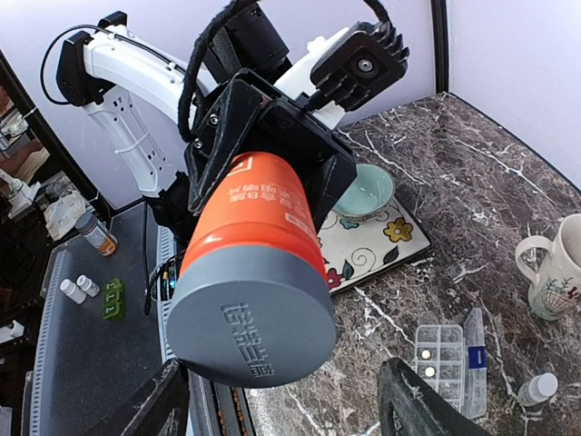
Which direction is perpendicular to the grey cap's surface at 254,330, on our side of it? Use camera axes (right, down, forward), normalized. (0.08, 0.45, -0.89)
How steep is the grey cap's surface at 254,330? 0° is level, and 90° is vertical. 71°
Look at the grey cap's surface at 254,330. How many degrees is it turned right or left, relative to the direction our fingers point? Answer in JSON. {"direction": "right", "degrees": 3}
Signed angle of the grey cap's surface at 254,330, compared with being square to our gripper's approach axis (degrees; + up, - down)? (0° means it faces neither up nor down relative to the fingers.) -1
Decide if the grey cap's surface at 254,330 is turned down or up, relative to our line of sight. down
